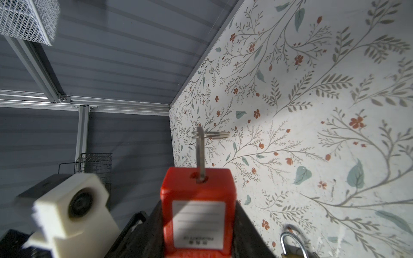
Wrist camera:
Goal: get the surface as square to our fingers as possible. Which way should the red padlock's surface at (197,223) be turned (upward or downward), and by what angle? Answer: turn it down by 14 deg
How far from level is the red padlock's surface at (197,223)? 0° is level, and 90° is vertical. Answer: 58 deg
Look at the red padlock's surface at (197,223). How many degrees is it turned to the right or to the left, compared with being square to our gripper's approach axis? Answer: left by 4 deg
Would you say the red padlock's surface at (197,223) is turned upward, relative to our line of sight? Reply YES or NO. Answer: NO
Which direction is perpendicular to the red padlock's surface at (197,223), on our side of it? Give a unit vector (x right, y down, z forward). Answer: [0.00, 0.24, -0.97]
